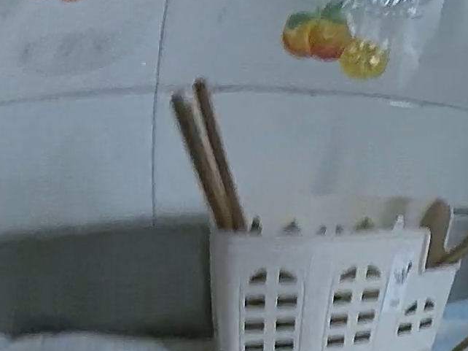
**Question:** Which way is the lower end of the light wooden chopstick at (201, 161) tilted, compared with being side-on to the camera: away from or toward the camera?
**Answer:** Away.

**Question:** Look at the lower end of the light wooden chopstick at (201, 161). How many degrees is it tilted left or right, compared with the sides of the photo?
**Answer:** 21 deg right.

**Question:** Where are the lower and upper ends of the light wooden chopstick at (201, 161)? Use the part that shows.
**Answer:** (228, 229) and (177, 92)

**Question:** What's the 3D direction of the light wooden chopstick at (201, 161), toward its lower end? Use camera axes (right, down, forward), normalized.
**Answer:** (0.28, 0.76, 0.59)

